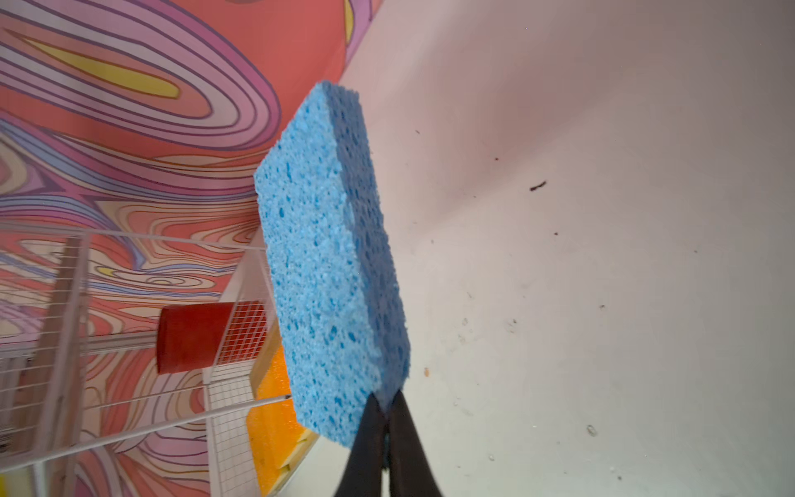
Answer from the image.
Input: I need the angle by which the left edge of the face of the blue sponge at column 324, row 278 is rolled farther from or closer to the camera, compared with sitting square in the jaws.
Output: farther from the camera by 43°
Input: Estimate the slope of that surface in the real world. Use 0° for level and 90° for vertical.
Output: 10°
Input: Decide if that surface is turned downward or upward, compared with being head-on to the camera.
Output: downward
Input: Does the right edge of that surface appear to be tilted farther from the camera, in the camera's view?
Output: no
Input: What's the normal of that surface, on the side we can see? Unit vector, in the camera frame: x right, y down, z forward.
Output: [-0.63, 0.09, -0.77]
